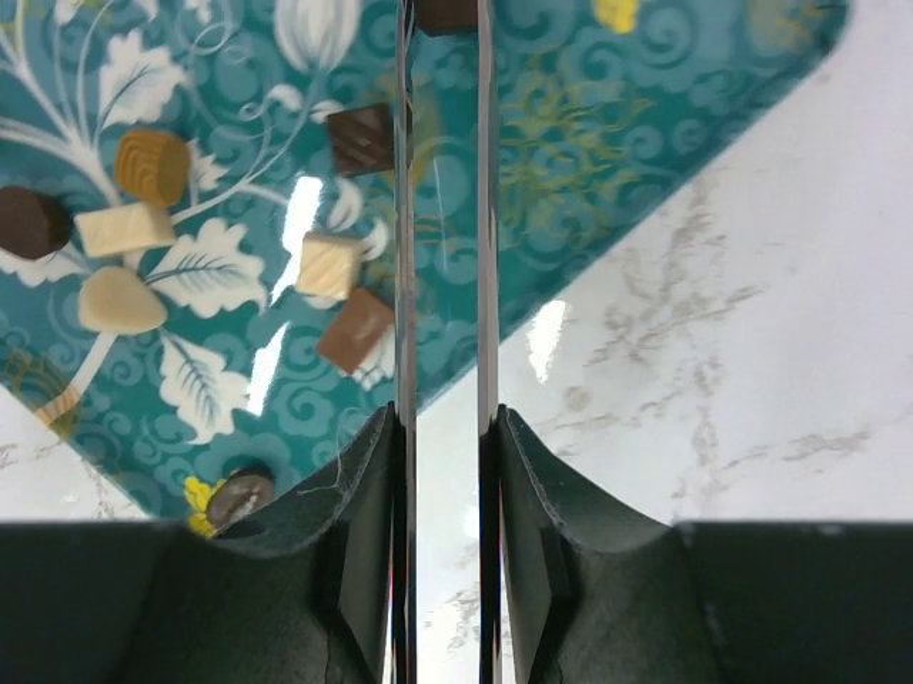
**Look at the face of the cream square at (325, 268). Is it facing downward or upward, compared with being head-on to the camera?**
down

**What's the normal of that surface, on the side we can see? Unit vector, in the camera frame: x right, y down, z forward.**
x=-0.02, y=0.26, z=-0.96

